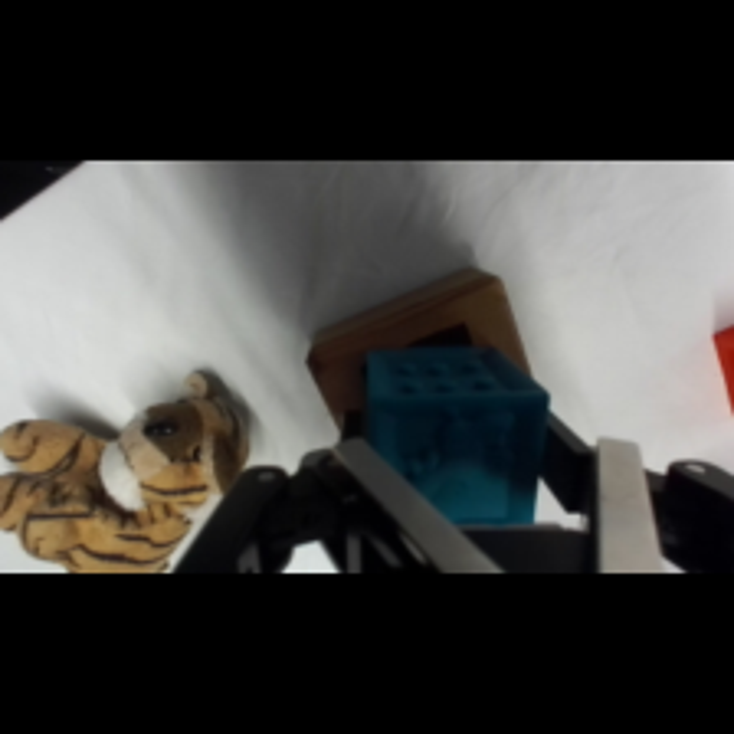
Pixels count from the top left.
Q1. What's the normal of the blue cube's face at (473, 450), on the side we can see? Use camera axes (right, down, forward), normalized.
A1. [0.02, 0.22, -0.98]

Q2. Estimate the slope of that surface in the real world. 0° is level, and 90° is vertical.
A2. 6°

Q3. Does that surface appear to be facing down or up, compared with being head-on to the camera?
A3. down

